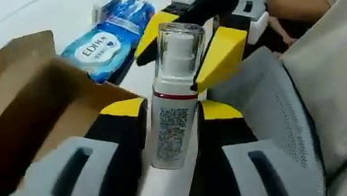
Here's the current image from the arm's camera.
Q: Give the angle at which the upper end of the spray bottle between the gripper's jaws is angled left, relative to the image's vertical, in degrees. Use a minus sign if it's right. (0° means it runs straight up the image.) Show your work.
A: Ends: upper [181, 24]; lower [167, 169]
Result: -6
